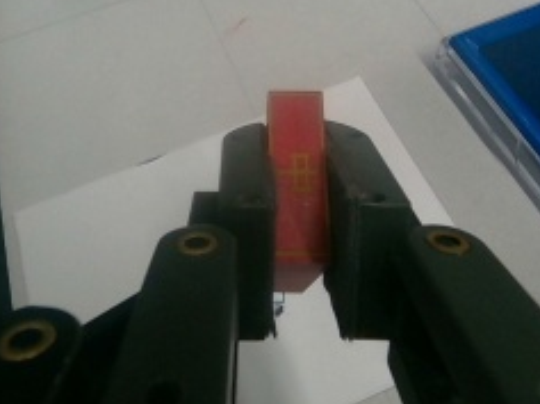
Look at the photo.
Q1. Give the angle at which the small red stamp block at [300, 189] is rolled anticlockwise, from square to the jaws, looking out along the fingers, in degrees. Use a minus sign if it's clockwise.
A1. 0

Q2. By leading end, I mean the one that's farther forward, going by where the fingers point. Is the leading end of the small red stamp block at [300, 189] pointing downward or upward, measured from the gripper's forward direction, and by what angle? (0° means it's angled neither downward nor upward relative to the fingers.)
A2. Upward by 47 degrees.

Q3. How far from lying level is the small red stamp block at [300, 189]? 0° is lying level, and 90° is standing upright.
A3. 4 degrees.

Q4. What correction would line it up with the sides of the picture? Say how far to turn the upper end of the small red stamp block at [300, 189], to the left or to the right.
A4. Turn it to the right by 2 degrees.

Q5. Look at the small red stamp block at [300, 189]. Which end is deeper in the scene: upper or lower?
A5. The upper end.

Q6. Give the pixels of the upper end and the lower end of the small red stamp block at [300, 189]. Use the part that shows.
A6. [296, 91] and [304, 291]

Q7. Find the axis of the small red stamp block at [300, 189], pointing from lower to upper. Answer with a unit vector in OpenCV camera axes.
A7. x=-0.01, y=-0.95, z=0.32

